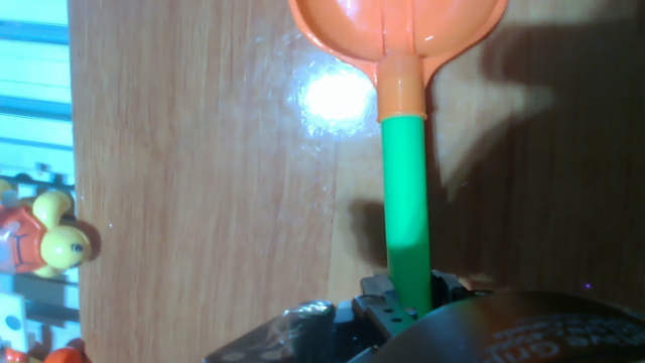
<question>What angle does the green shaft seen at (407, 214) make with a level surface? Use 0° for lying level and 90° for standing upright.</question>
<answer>20 degrees</answer>
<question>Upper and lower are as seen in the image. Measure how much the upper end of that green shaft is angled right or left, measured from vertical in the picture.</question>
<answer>4 degrees left</answer>
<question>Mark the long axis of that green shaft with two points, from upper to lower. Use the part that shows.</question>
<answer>(400, 115) and (414, 316)</answer>
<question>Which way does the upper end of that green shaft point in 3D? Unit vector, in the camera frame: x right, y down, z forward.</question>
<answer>(-0.04, -0.99, 0.16)</answer>
